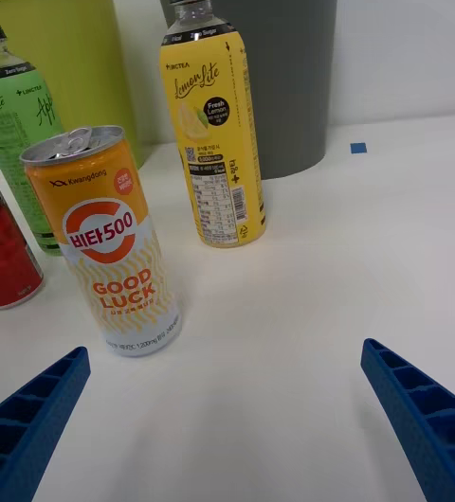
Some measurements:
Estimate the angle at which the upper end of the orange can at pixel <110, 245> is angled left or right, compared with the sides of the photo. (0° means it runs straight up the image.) 21 degrees left
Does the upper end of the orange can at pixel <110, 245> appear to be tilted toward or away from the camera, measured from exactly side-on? toward
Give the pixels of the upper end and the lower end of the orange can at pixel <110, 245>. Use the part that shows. <68, 131> and <151, 352>
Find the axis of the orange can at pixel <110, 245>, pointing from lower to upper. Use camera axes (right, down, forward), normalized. (-0.15, -0.83, -0.54)
